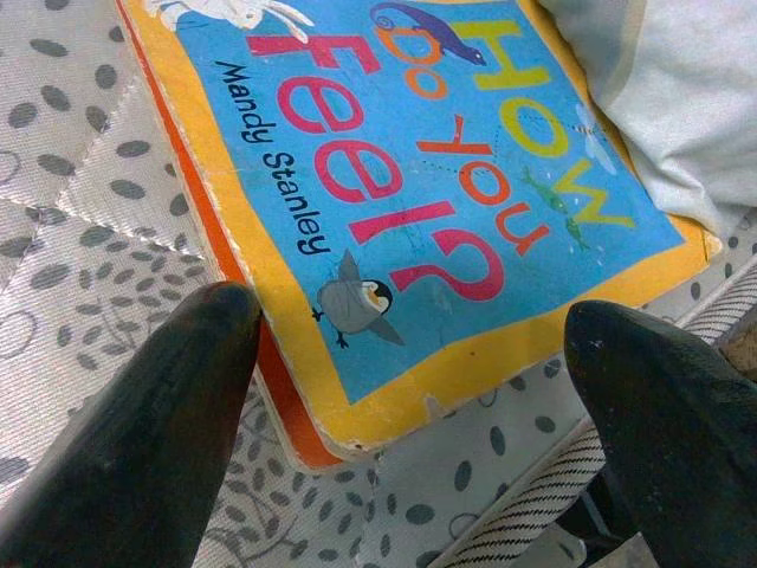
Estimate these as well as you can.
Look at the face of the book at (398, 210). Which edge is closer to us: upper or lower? lower
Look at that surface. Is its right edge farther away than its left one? yes
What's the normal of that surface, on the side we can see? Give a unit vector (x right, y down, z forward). (0.36, -0.39, -0.85)
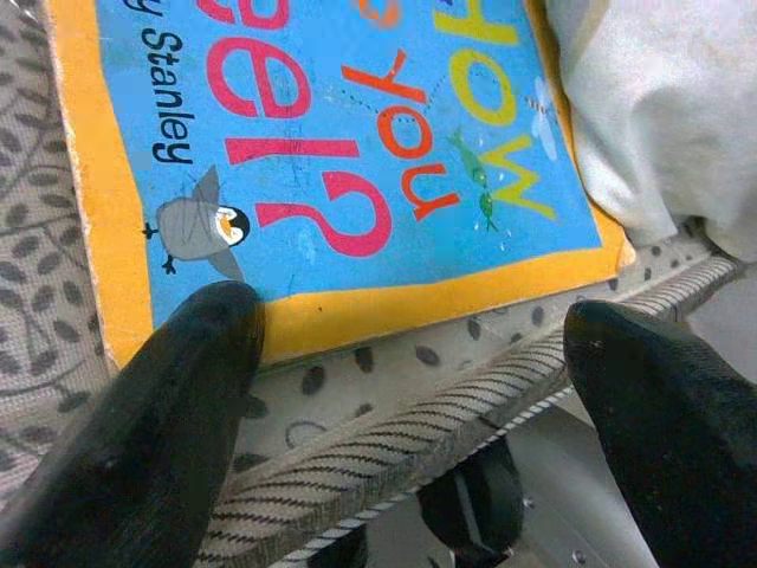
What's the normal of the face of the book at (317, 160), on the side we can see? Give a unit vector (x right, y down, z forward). (0.48, -0.20, -0.85)
